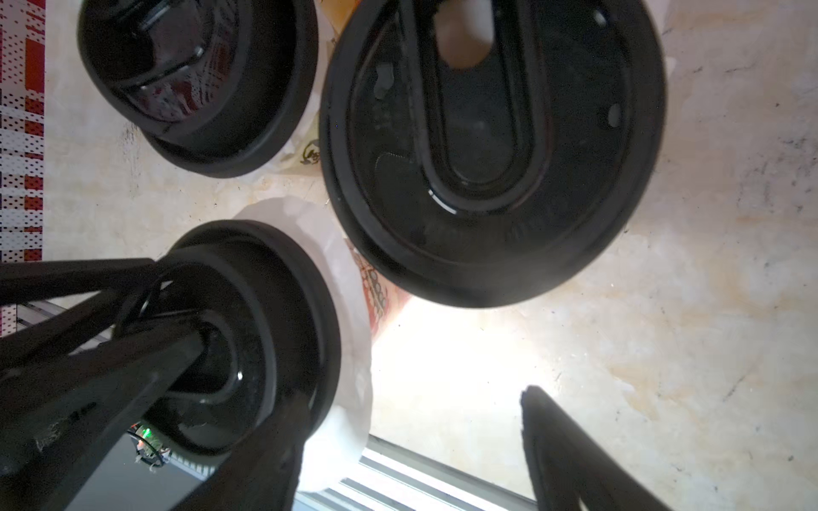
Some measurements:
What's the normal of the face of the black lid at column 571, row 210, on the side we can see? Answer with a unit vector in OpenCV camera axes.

[-0.18, 0.19, -0.96]

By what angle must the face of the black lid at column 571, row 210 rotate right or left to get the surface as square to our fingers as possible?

Turn it 10 degrees right

